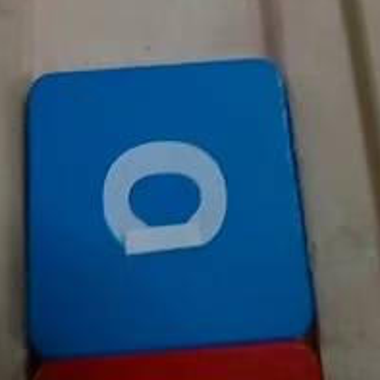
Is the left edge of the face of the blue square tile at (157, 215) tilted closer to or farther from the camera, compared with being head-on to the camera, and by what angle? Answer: 0 degrees
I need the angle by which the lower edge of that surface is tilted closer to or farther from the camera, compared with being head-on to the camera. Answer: 4 degrees closer to the camera
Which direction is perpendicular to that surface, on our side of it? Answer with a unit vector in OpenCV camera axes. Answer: x=0.04, y=-0.09, z=-0.99
